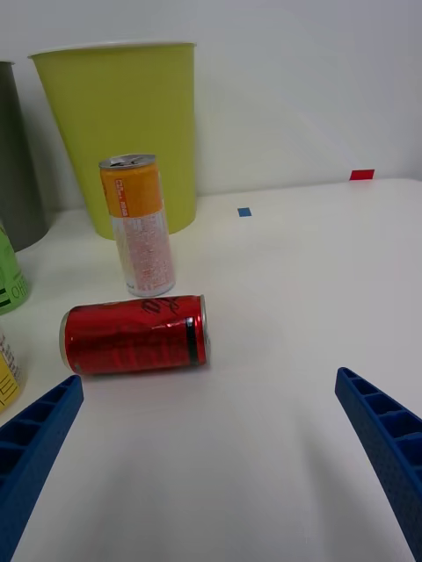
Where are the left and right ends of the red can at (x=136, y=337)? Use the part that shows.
(x=59, y=346) and (x=207, y=328)

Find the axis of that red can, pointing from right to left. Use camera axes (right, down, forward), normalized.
(-0.99, 0.12, 0.02)

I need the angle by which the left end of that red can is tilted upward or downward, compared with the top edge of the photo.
7° down

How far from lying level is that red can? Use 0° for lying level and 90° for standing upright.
3°

